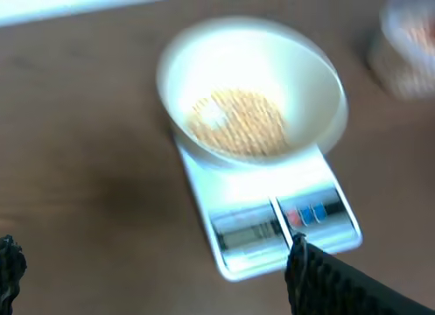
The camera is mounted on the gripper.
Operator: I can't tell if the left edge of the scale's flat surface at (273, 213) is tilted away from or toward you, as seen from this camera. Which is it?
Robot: Toward
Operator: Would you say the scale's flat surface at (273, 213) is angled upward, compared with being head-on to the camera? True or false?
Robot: True
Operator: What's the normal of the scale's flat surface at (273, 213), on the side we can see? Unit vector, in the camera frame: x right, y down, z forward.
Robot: (0.20, -0.39, -0.90)
